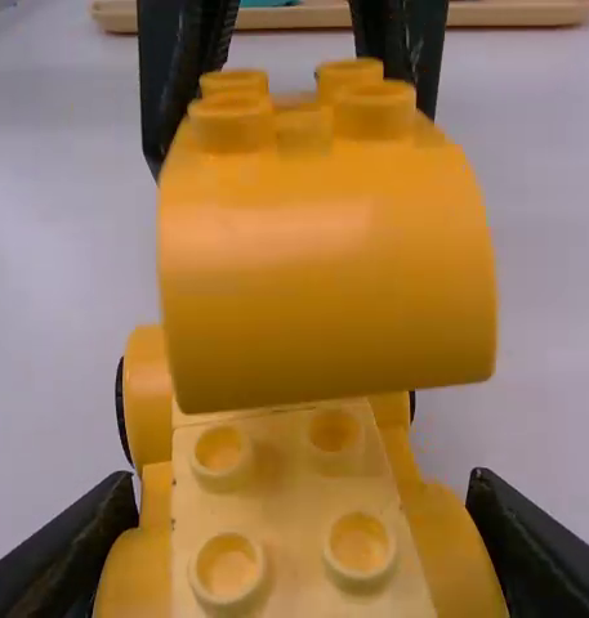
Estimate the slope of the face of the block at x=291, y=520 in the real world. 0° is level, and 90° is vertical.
5°
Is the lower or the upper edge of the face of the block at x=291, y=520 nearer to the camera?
the lower edge
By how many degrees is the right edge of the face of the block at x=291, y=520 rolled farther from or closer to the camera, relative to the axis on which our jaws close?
0°
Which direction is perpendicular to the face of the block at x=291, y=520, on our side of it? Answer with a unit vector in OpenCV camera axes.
[-0.02, -0.66, -0.75]
